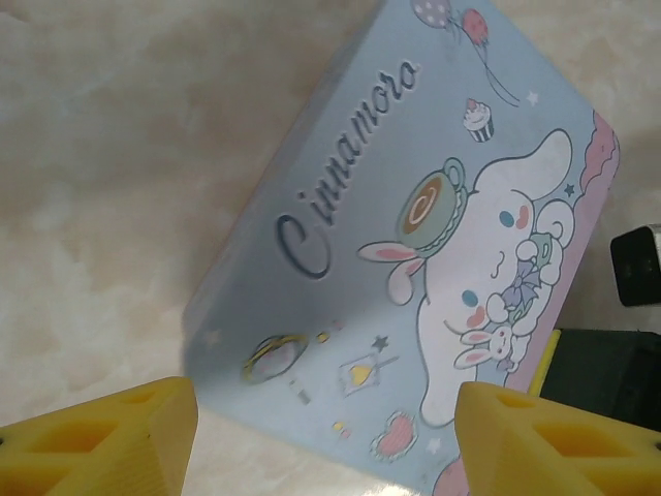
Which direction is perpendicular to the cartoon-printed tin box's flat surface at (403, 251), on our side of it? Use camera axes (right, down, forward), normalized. [0.38, 0.04, -0.92]
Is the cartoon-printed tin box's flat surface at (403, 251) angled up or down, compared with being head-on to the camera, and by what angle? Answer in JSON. {"direction": "down", "degrees": 3}
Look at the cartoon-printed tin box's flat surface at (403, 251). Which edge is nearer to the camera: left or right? left
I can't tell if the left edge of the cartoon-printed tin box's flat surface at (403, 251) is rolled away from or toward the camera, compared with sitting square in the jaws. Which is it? toward
